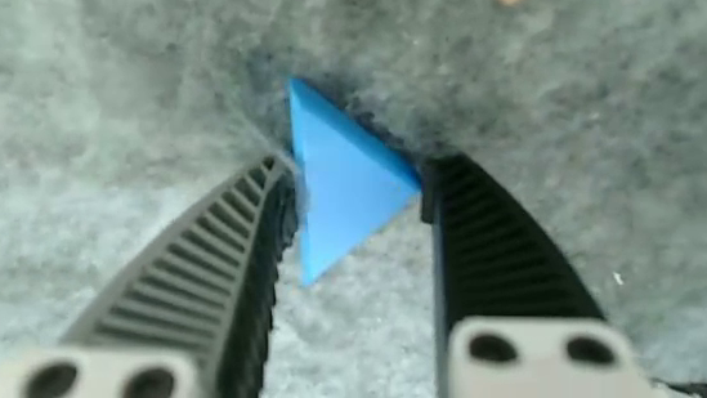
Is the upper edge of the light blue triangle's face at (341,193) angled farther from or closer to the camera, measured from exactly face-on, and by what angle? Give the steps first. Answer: Normal (right, down, forward): x=0.09, y=0.64, z=-0.76
Result: 39 degrees closer
